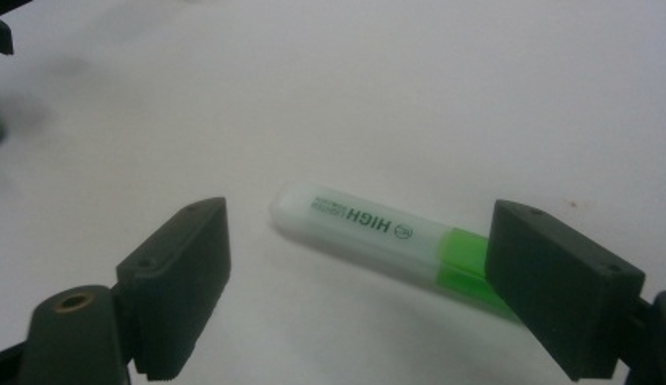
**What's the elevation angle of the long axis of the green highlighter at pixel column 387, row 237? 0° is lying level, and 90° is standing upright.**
1°

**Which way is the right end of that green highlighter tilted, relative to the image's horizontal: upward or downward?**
Downward

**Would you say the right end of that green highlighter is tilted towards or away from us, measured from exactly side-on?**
Towards us

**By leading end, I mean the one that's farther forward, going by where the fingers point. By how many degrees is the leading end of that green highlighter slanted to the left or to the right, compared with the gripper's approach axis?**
61° to the left

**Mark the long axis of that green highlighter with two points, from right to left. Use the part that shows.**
column 516, row 284 and column 274, row 196

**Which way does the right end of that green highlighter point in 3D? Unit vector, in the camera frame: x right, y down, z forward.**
[0.88, 0.29, -0.39]

